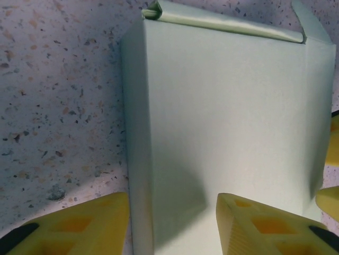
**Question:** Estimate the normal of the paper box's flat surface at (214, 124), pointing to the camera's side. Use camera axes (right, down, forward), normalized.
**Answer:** (0.46, 0.01, -0.89)

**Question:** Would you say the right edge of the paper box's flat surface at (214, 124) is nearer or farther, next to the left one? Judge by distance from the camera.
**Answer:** farther

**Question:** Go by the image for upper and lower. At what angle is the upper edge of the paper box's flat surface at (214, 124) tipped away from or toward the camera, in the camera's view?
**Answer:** 0°

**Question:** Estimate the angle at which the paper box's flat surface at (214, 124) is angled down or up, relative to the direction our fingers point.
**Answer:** up by 26°

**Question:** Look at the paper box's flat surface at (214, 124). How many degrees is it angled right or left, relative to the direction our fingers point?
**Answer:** right by 31°

